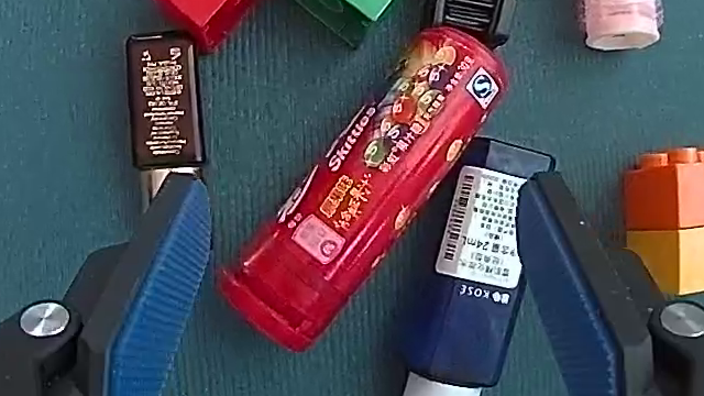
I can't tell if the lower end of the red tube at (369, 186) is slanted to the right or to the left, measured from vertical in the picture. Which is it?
left
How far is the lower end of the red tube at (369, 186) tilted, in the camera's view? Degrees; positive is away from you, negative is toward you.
-6
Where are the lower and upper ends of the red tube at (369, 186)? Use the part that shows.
(254, 326) and (481, 42)
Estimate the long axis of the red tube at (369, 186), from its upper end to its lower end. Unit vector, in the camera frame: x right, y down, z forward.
x=-0.62, y=0.78, z=-0.07
